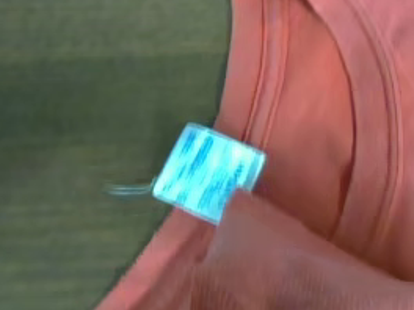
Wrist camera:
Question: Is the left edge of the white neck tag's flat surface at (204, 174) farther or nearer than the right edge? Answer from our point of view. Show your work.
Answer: Normal (right, down, forward): x=-0.16, y=-0.22, z=-0.96
Result: farther

